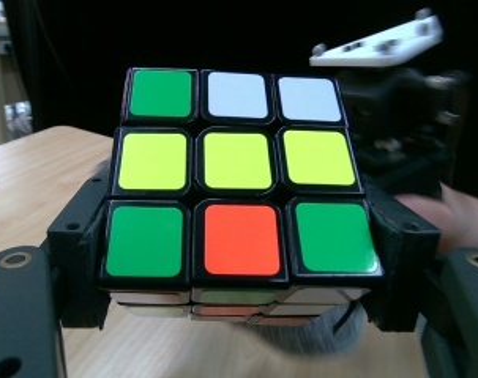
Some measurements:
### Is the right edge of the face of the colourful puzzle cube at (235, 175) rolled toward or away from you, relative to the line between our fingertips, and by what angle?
0°.

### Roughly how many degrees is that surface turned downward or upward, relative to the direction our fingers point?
42° up.

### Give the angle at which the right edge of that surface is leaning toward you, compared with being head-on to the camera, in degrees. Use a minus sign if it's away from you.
-8

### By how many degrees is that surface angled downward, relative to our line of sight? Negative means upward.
-27

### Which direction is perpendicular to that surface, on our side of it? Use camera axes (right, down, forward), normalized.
(0.13, -0.41, -0.90)

